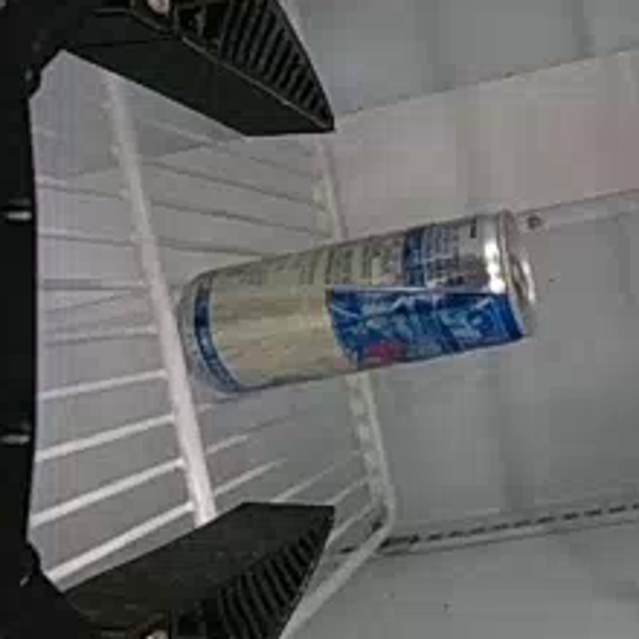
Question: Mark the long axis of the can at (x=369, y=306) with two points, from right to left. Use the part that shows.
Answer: (x=531, y=274) and (x=183, y=342)

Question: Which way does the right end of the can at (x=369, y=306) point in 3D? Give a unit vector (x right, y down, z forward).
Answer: [0.87, -0.18, -0.45]

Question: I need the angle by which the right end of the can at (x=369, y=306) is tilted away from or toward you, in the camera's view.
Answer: Toward me by 24°

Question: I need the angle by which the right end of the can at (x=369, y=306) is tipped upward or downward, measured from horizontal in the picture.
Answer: Upward by 11°

